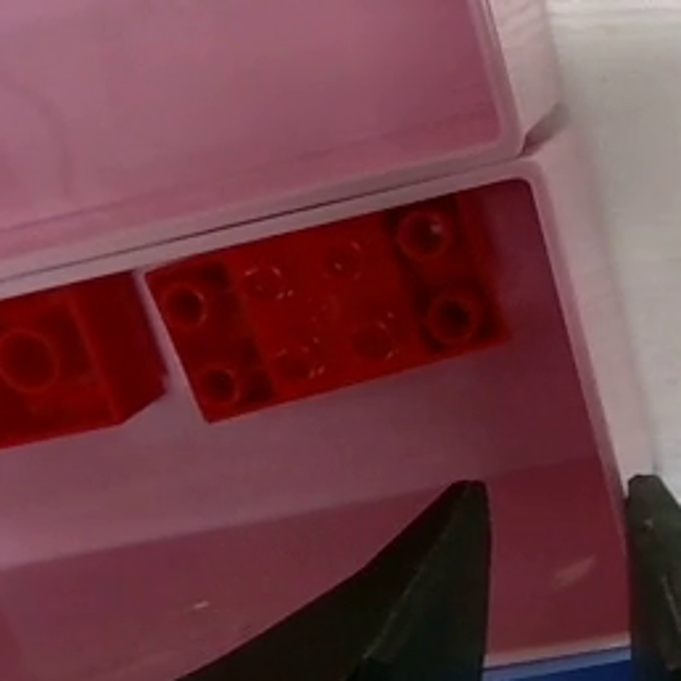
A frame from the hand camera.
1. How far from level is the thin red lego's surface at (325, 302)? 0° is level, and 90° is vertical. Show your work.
Normal (right, down, forward): [-0.23, 0.32, -0.92]
Up: [-0.26, 0.29, -0.92]
Result: 3°
